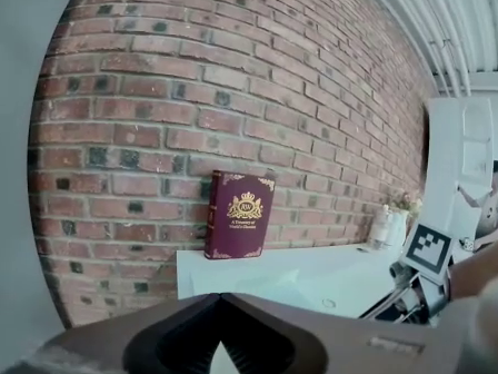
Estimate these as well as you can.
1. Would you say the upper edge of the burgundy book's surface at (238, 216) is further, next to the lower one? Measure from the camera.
No.
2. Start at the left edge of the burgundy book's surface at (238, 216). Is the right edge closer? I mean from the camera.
No.
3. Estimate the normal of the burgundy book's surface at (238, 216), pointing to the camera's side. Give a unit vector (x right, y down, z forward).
[0.48, 0.11, -0.87]
